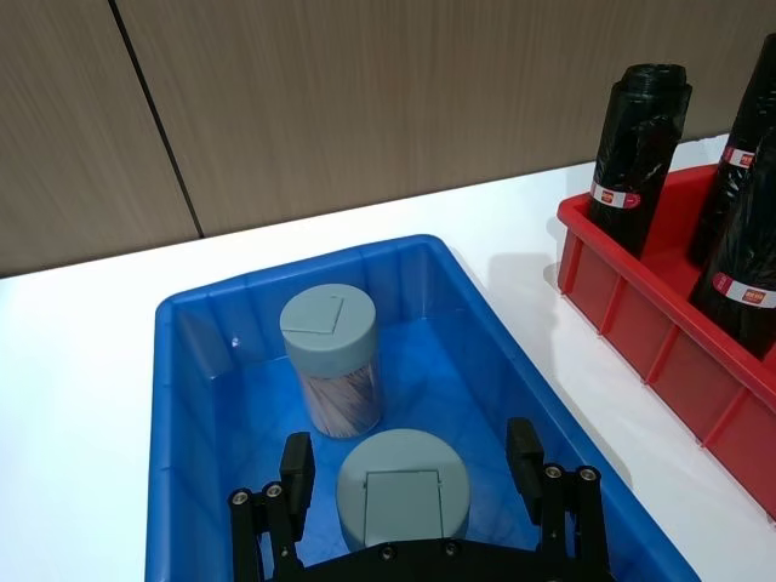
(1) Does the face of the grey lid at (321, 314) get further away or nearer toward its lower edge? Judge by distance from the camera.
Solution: nearer
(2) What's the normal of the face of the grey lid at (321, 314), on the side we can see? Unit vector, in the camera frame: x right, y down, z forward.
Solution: (0.00, -0.75, -0.67)
